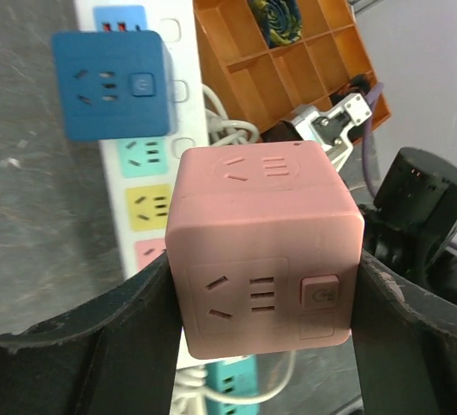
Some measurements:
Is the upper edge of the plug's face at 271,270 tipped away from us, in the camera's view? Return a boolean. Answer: False
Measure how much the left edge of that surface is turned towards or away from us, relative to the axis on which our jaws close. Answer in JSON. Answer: {"direction": "towards", "degrees": 6}
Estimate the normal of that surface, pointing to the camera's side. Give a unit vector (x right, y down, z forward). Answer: x=0.00, y=0.44, z=-0.90
